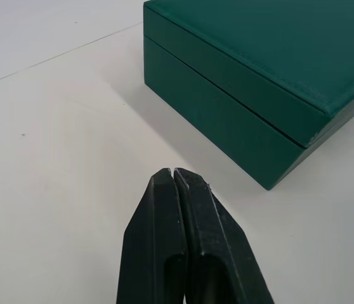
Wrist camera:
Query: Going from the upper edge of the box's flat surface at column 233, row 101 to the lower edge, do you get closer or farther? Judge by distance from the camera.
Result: Farther
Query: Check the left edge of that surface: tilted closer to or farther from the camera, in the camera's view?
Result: Farther
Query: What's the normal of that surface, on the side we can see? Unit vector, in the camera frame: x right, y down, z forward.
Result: x=-0.75, y=0.46, z=-0.47
